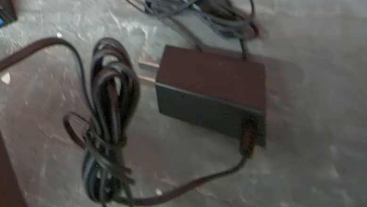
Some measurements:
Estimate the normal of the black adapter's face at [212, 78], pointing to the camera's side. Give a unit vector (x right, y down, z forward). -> (-0.06, -0.57, -0.82)
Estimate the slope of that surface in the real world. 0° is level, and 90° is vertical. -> 19°
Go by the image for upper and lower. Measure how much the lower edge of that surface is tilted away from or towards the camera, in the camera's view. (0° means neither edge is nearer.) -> Towards by 38°
